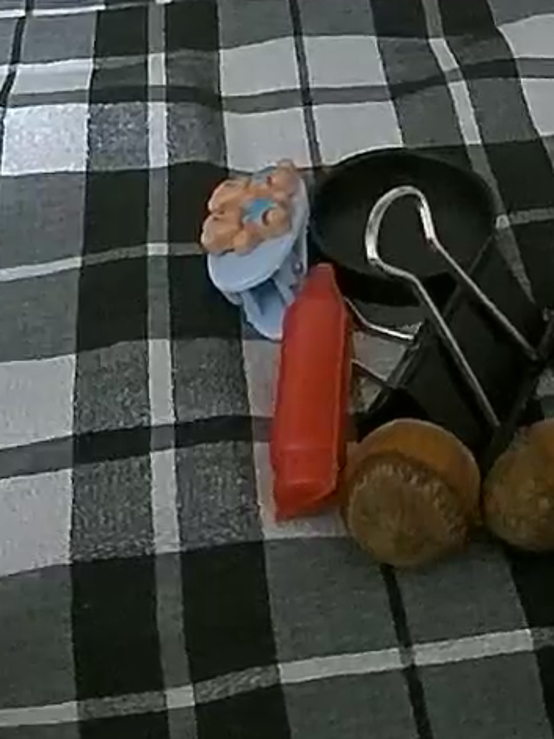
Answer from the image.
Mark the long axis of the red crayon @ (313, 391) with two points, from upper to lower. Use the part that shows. (321, 263) and (304, 520)
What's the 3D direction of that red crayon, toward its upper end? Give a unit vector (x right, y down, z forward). [0.07, -0.81, 0.59]
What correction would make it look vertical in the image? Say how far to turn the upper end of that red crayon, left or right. Turn it left by 4°.
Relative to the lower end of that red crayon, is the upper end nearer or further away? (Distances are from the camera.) Further away.
